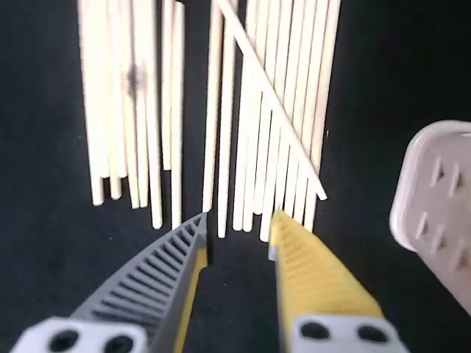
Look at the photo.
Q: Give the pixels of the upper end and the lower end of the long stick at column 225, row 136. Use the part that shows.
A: column 230, row 28 and column 221, row 237
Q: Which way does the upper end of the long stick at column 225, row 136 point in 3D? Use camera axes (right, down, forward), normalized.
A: (0.05, -0.97, -0.22)
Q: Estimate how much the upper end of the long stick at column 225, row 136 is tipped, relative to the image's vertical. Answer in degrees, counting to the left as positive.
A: -3
